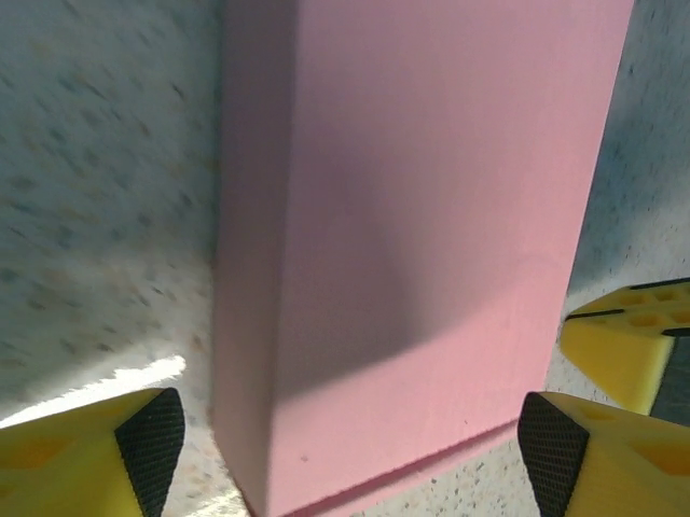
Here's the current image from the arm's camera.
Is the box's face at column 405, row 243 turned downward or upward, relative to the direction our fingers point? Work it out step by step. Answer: Normal (right, down, forward): [0.50, 0.24, -0.83]
Fingers: [0.02, -0.46, 0.89]
Result: up
